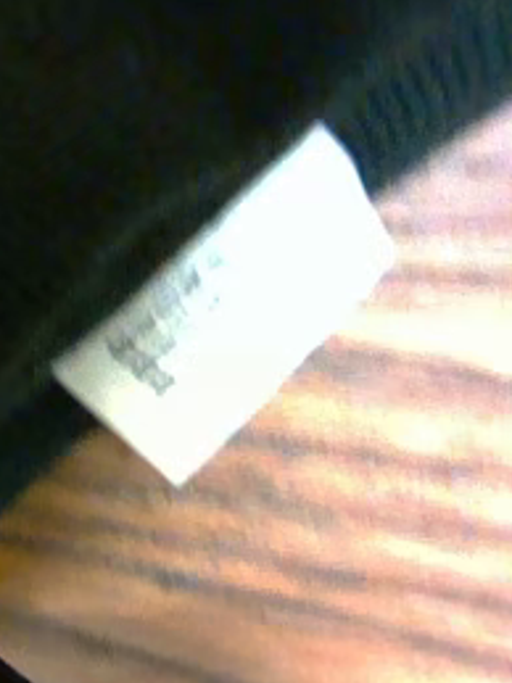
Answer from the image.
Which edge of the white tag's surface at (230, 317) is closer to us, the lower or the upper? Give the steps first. Normal (right, down, forward): [0.40, 0.30, -0.87]
Result: Upper.
